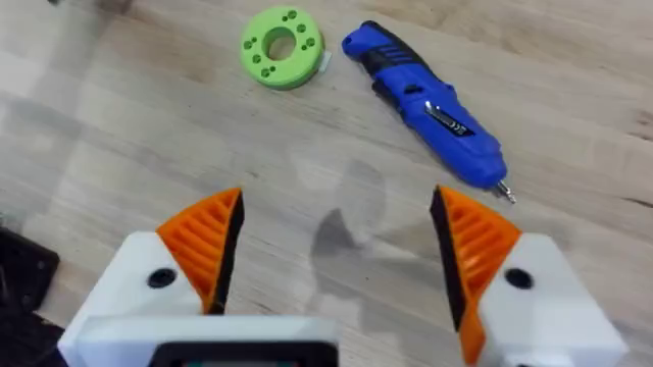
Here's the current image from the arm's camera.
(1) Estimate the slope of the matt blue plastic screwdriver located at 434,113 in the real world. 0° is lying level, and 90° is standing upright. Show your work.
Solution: Ends: upper 355,27; lower 515,201
Axis, lower to upper (right, down, forward): [-0.60, -0.77, 0.22]
Up: [-0.16, -0.09, -0.98]
Result: 3 degrees.
